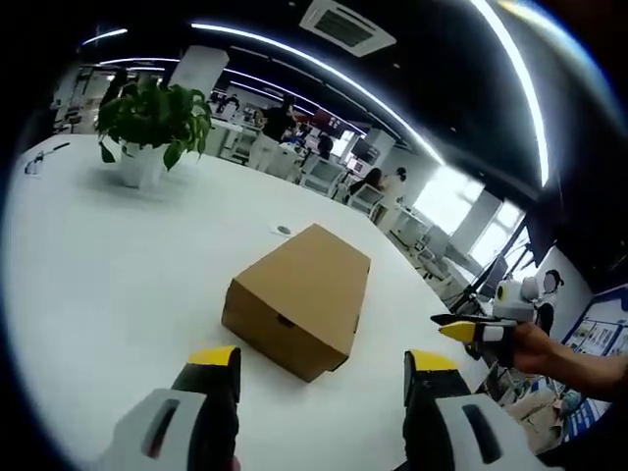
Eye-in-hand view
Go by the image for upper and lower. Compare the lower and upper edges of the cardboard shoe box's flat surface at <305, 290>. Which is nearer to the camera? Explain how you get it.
Normal (right, down, forward): x=0.46, y=-0.80, z=-0.38
Result: The lower edge
